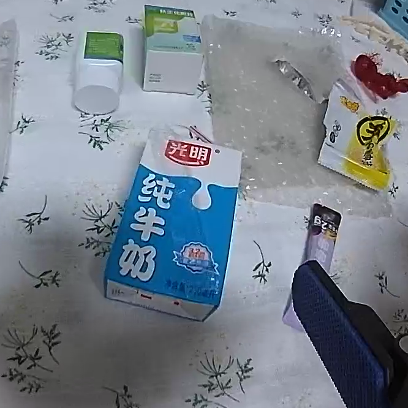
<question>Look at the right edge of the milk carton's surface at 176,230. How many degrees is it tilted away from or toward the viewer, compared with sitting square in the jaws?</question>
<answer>3° away.</answer>
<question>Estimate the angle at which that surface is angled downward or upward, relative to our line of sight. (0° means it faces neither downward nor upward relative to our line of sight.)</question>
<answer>26° up.</answer>
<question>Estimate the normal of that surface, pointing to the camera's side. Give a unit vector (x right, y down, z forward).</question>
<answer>(0.22, -0.49, -0.84)</answer>
